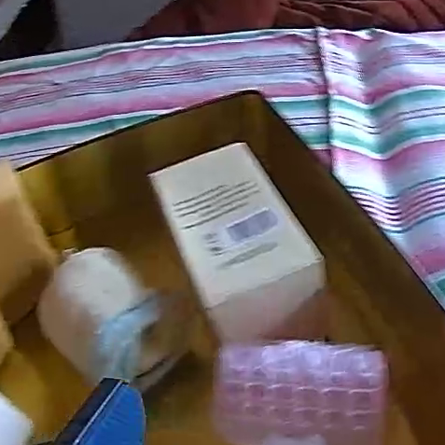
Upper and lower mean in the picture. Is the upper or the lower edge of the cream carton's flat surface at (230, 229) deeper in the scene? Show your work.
Normal (right, down, forward): [-0.22, -0.70, -0.68]
Result: upper
